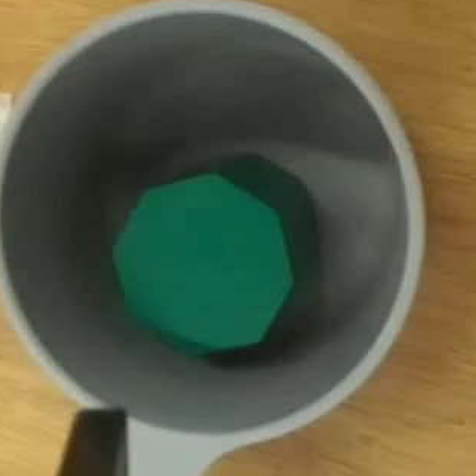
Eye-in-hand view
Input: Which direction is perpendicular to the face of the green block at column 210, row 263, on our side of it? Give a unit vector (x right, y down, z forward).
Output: [-0.21, 0.22, -0.95]
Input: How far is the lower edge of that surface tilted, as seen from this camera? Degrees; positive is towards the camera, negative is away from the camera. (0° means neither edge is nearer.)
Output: -14
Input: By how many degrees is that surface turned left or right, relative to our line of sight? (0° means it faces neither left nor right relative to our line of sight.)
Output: 14 degrees left
